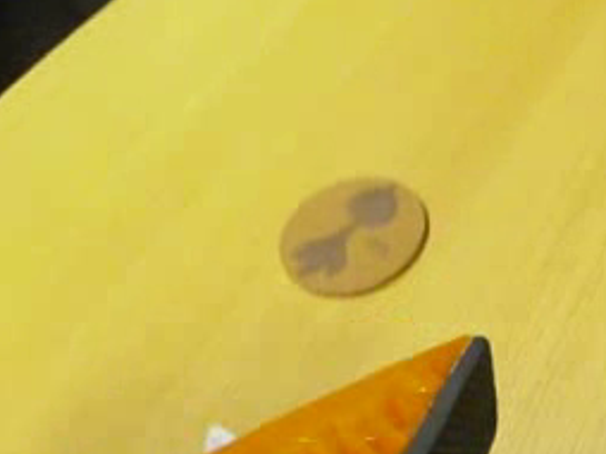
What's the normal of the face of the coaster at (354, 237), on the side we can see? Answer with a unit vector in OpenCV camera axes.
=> [-0.40, -0.58, -0.71]
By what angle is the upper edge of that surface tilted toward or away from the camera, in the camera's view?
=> away by 38 degrees
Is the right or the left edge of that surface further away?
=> left
